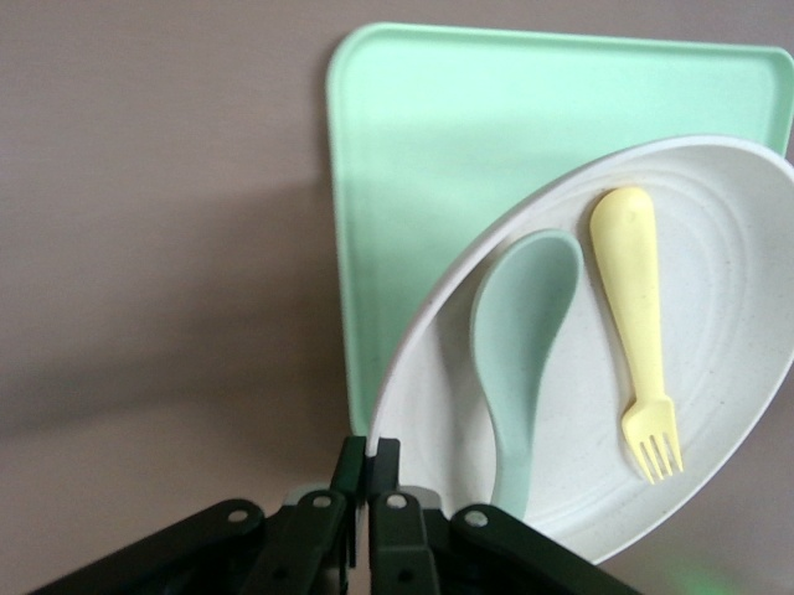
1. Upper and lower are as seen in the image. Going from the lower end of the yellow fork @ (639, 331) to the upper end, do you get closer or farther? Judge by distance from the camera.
closer
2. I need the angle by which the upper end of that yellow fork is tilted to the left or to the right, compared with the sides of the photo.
to the left by 7 degrees
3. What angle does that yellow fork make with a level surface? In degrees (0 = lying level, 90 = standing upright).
3 degrees
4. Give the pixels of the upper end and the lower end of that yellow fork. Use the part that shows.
(620, 187) and (658, 484)
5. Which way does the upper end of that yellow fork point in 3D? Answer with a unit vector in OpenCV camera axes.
x=-0.33, y=-0.84, z=-0.43
